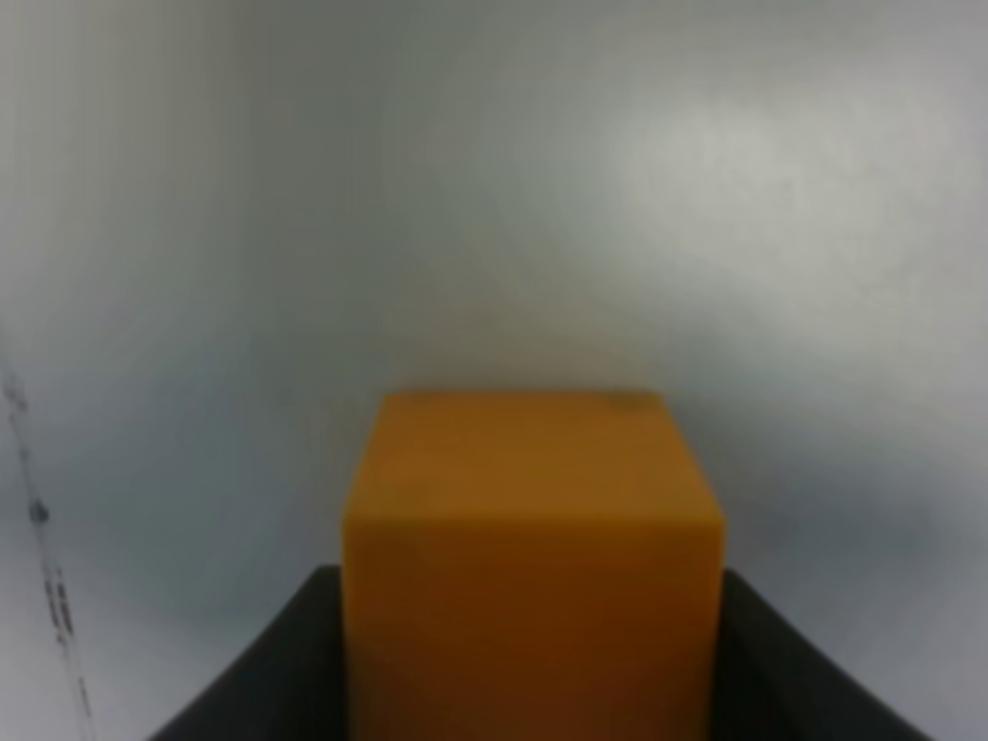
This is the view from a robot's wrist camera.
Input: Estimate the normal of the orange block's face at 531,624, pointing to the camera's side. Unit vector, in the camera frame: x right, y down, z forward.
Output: [0.03, 0.23, -0.97]
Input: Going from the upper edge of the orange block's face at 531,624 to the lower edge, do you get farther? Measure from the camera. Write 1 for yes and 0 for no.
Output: 1
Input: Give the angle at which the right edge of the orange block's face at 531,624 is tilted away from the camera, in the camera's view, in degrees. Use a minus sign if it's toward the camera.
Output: 4
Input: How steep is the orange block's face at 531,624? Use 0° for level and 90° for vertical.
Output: 10 degrees
